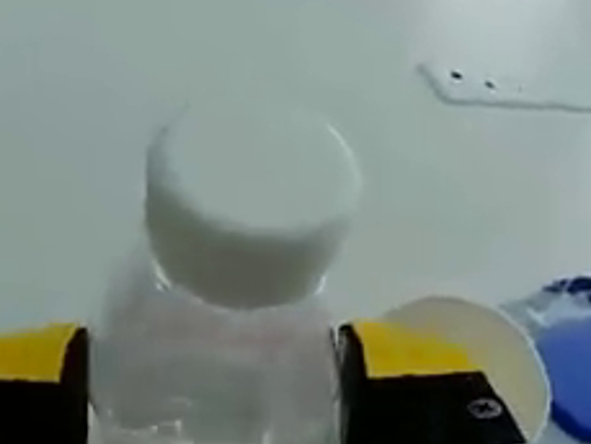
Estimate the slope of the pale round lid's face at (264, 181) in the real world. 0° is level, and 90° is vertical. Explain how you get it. Normal (right, down, forward): [0.20, -0.48, -0.85]
Up: [0.22, -0.64, -0.74]
Result: 11 deg.
